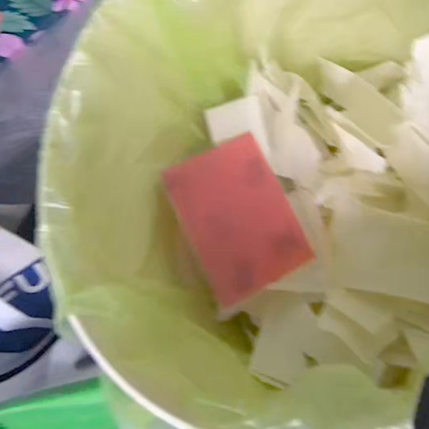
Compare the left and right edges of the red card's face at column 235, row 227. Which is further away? the right edge
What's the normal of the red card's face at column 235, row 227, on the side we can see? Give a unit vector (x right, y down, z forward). [0.14, -0.14, -0.98]
